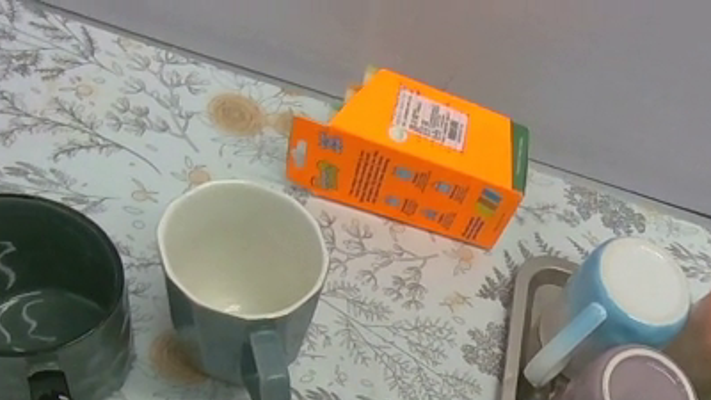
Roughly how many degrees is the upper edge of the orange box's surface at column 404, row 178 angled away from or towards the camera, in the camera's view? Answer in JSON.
{"direction": "towards", "degrees": 46}
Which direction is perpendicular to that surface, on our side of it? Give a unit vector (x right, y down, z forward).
(-0.19, 0.73, -0.65)
